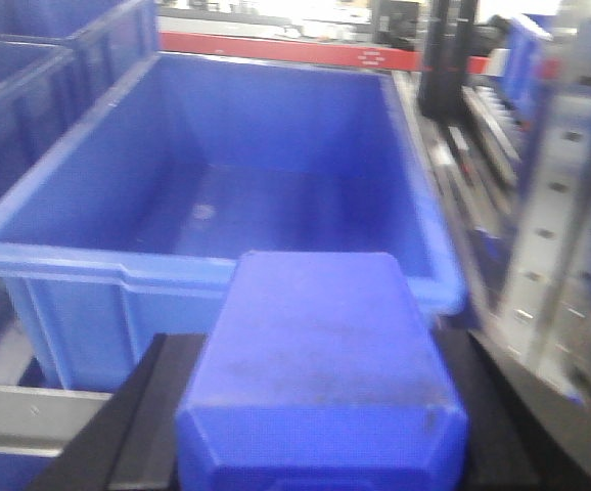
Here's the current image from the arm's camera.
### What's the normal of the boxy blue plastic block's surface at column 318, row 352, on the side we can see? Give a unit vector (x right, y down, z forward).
x=0.02, y=-0.93, z=-0.37

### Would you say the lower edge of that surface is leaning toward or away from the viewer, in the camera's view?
Toward the viewer.

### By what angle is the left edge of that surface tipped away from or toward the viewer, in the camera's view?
Toward the viewer by 4 degrees.

